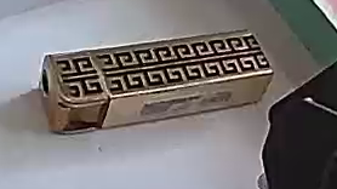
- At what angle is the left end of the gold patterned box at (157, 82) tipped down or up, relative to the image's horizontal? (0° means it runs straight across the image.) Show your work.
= Ends: left (41, 98); right (272, 64)
Result: down by 8 deg
